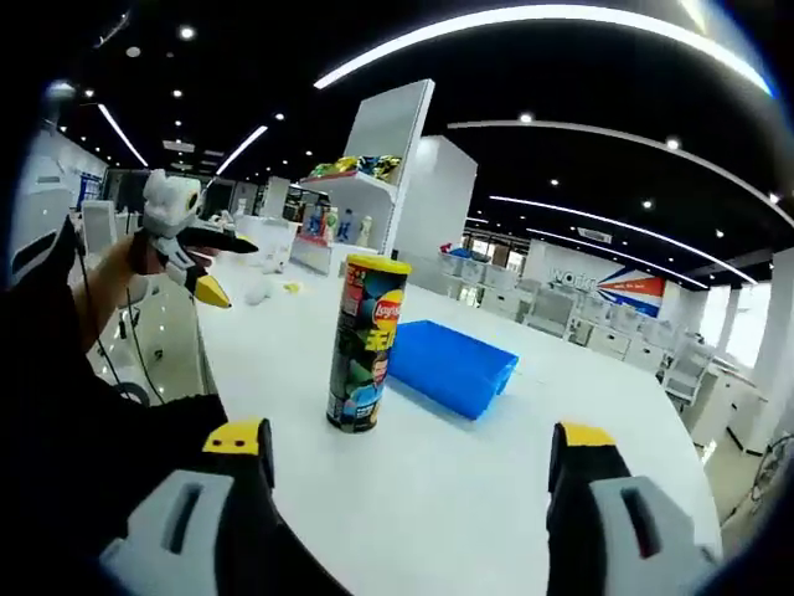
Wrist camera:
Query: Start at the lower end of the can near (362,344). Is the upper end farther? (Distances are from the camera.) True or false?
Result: false
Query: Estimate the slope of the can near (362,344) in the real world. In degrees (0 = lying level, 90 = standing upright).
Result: 88 degrees
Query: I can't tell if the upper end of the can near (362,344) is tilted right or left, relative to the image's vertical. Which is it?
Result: right
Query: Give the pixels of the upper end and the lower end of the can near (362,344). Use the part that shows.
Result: (378,255) and (349,432)
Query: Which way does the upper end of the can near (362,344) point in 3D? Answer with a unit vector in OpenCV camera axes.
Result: (0.20, -0.95, -0.23)
